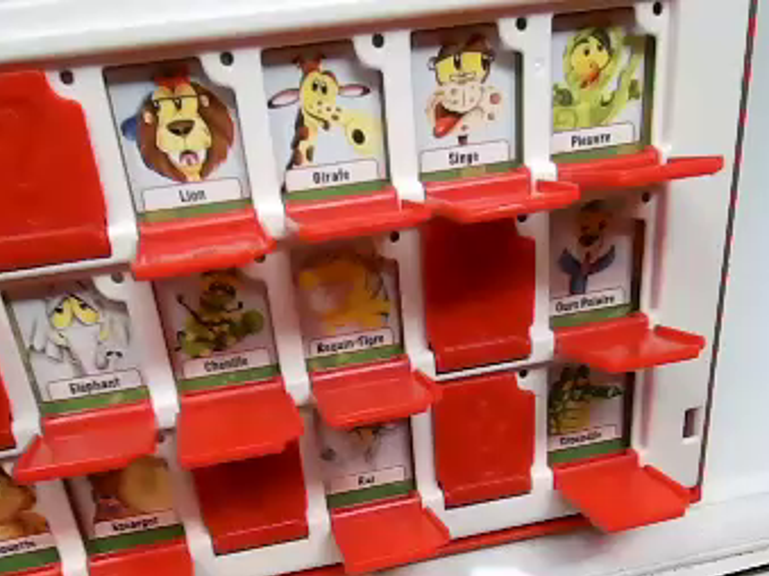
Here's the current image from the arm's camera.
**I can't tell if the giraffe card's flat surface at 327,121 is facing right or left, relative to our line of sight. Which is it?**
right

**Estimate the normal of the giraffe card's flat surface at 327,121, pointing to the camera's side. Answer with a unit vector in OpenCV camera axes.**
(0.23, 0.22, -0.95)

